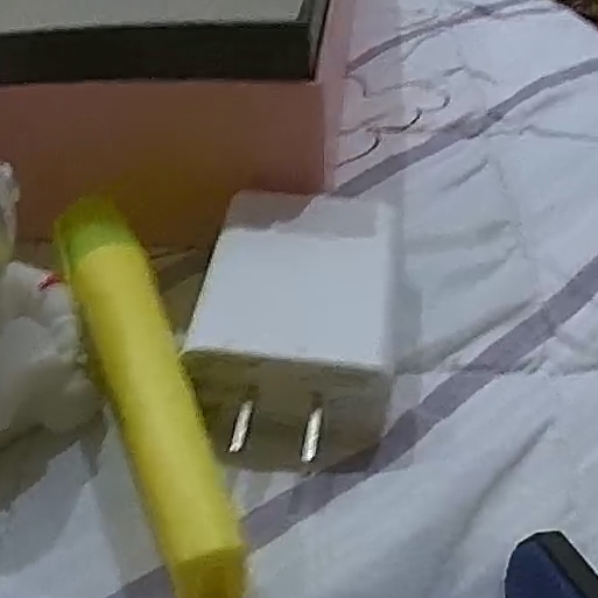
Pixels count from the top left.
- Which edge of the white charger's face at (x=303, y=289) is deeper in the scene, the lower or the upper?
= The upper edge.
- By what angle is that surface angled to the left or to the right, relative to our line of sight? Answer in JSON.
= {"direction": "right", "degrees": 1}
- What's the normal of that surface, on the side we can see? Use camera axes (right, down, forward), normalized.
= [0.01, -0.72, -0.69]
